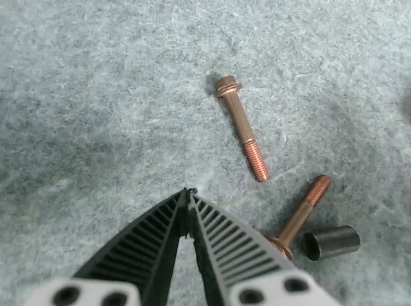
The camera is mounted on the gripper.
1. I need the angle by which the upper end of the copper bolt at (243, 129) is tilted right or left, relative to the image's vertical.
22° left
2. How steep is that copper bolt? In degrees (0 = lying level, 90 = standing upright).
4°
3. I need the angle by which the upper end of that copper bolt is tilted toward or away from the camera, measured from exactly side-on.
5° away
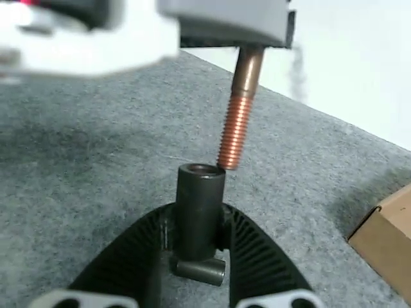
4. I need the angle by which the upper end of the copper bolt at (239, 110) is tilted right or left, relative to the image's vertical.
12° right
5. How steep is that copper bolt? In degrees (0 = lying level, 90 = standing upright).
53°
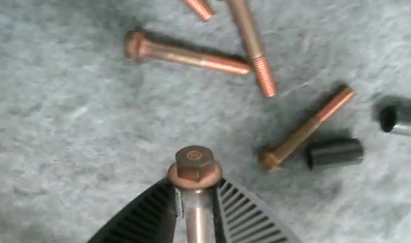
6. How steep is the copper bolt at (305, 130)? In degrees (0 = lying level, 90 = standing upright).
3°
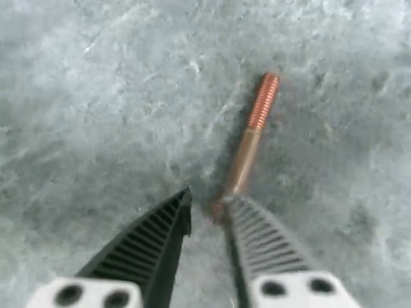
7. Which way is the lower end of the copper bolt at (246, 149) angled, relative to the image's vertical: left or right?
Left
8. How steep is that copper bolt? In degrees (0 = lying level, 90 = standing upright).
1°
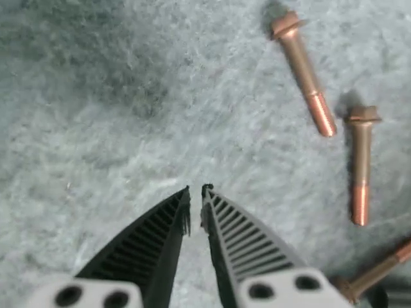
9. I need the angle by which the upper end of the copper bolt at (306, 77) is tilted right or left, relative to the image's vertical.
22° left
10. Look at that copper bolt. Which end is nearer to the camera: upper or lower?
Upper
